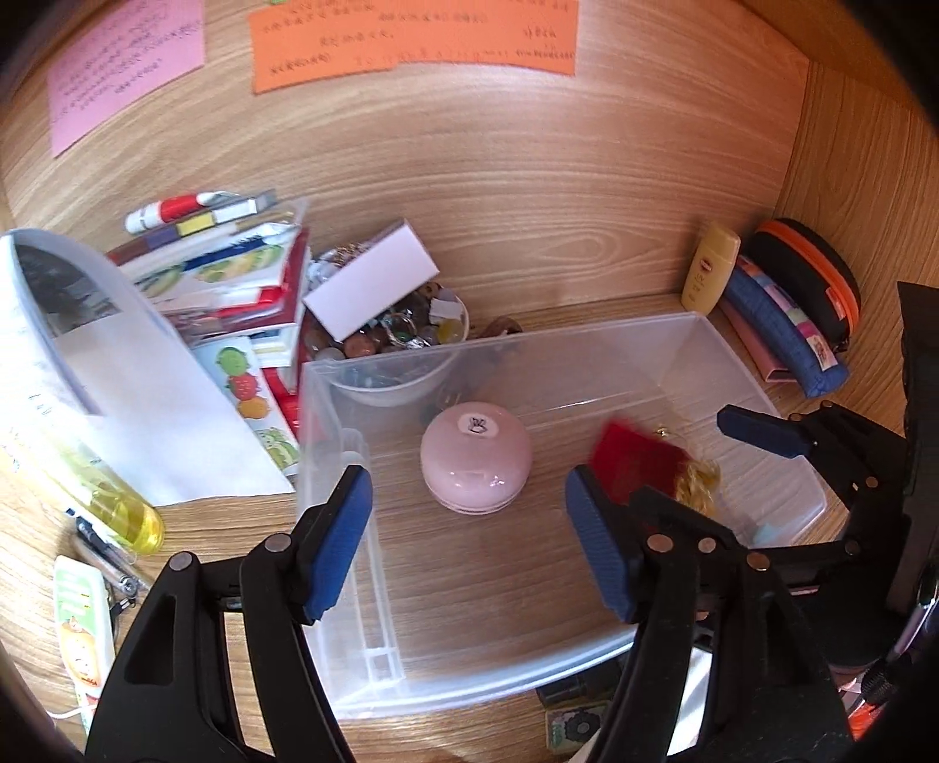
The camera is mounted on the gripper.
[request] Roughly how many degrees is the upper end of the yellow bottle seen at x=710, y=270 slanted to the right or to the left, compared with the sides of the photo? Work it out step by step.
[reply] Ends: upper x=725, y=227; lower x=693, y=313
Result: right by 20 degrees
